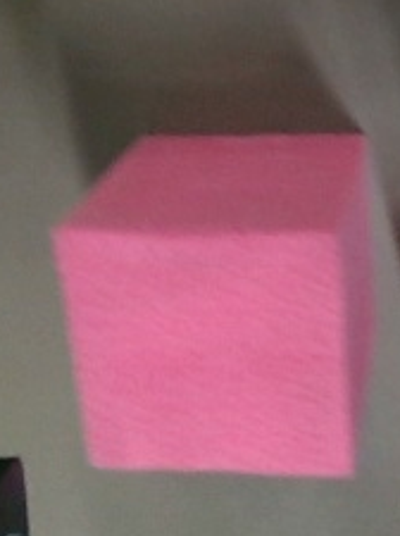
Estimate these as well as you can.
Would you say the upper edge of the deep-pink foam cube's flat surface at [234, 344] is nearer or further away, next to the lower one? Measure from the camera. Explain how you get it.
Normal (right, down, forward): (-0.29, 0.32, -0.90)
Result: Nearer

